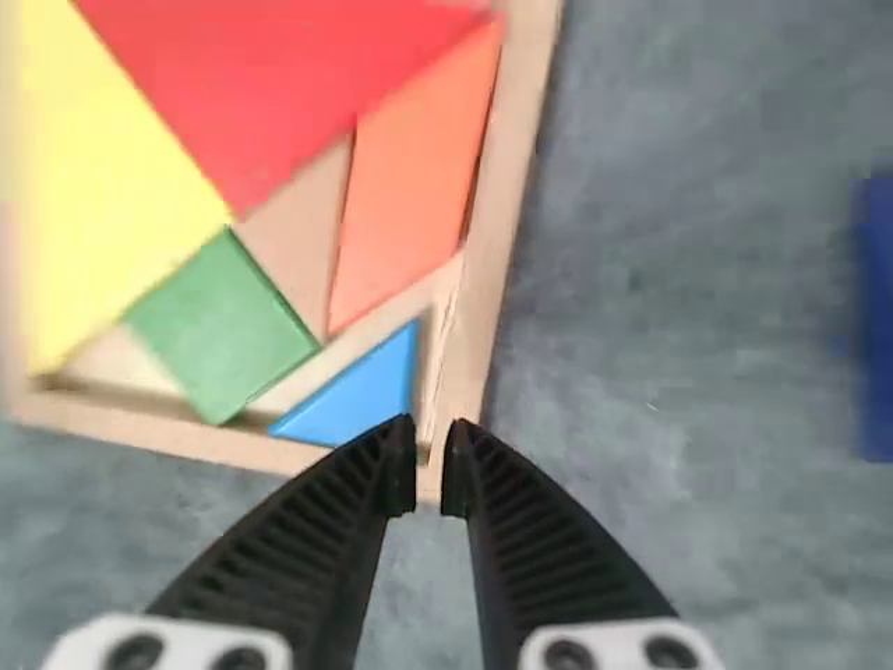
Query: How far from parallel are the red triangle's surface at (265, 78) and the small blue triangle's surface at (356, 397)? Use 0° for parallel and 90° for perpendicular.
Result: 3 degrees
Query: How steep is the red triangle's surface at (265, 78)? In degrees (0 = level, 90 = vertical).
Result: 2 degrees
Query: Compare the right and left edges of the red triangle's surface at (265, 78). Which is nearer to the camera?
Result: right
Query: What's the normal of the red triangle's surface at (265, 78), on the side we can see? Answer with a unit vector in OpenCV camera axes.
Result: [-0.14, 0.26, -0.95]
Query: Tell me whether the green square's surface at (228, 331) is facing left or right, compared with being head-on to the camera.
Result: left
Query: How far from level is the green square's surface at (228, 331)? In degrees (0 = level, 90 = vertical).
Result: 4 degrees
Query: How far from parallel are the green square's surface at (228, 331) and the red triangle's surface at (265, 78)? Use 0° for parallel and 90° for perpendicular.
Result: 2 degrees
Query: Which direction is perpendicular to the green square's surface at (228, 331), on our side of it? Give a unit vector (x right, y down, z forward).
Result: [-0.15, 0.22, -0.96]
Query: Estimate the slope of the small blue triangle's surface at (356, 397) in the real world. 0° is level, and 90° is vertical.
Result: 1 degree
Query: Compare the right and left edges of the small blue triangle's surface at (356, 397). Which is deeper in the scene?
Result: left
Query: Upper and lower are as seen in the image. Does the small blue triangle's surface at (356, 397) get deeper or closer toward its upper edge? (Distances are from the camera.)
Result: closer
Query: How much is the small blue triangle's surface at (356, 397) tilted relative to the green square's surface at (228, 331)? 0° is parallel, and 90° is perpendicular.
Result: 5 degrees
